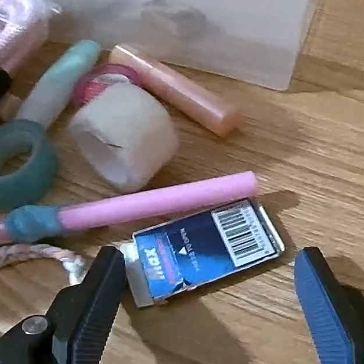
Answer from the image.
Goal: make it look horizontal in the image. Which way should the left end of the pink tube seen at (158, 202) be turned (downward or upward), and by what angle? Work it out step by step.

Ends: left (58, 220); right (258, 182)
Result: turn it upward by 11°

